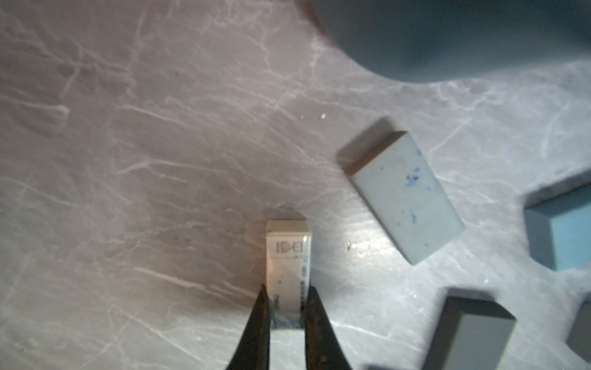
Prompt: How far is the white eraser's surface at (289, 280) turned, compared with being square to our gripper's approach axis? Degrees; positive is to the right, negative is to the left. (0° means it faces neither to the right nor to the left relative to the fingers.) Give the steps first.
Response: Normal (right, down, forward): x=-0.01, y=0.15, z=-0.99
Fingers: x=-0.03, y=-0.46, z=0.89
Result: -2

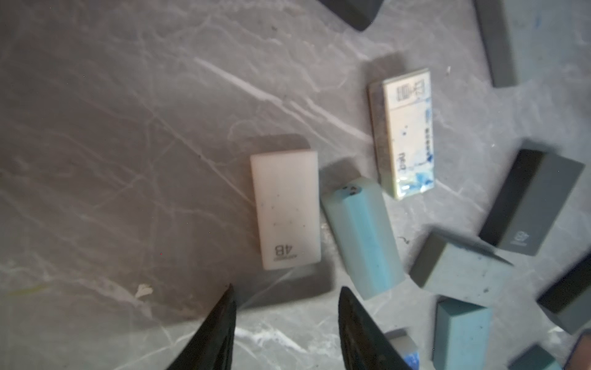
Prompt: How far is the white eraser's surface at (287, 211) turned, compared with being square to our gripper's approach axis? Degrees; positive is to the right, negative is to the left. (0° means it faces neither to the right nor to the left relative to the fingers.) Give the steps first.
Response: Normal (right, down, forward): x=0.17, y=0.28, z=-0.95
Fingers: x=-0.03, y=-0.47, z=0.88
Result: 8

